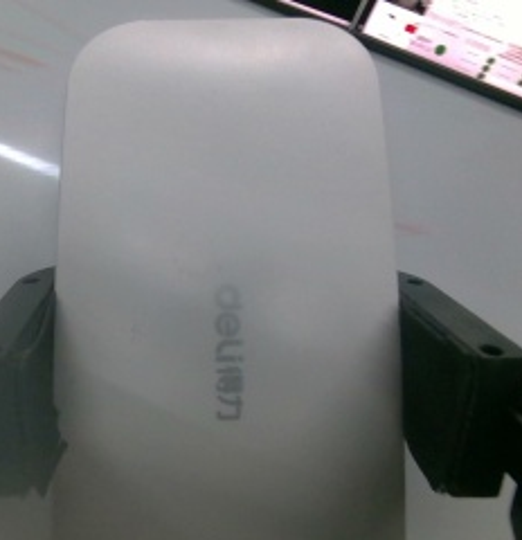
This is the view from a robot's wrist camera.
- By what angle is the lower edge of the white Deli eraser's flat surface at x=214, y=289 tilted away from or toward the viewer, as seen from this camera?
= Toward by 5 deg
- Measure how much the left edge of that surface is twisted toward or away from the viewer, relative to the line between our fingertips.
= Away by 2 deg
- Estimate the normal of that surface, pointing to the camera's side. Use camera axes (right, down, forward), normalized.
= (0.14, -0.12, -0.98)
